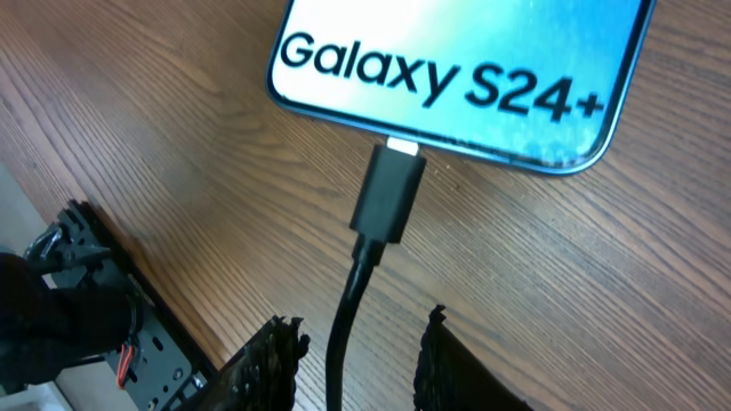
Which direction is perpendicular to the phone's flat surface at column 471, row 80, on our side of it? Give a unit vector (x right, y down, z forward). [-0.32, -0.10, -0.94]
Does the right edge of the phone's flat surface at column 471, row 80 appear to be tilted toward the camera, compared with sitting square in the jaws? Yes.
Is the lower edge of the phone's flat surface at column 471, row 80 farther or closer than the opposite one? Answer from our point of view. Closer.
